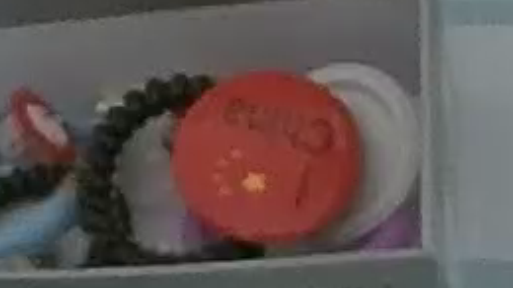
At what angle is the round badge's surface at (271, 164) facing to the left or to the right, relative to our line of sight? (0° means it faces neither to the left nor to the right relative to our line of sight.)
2° to the left.
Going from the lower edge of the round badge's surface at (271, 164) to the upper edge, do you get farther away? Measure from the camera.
Yes.
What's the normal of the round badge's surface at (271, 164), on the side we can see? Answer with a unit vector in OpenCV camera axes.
(-0.04, -0.37, -0.93)
